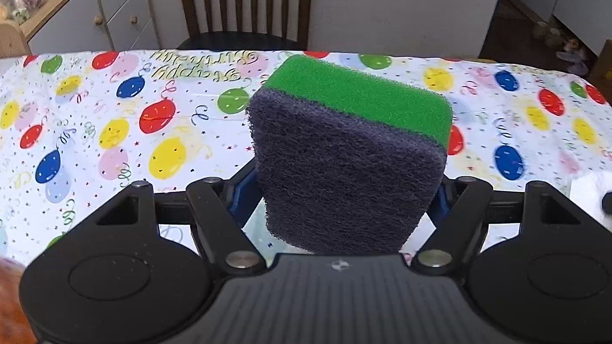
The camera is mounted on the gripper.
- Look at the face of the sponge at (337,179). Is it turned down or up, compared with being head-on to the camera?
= Down.
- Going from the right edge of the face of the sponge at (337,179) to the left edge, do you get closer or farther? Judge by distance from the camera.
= Farther.
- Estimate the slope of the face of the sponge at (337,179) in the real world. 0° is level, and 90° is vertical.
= 81 deg.
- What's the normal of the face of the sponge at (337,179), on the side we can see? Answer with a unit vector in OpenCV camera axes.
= (-0.38, 0.67, -0.64)
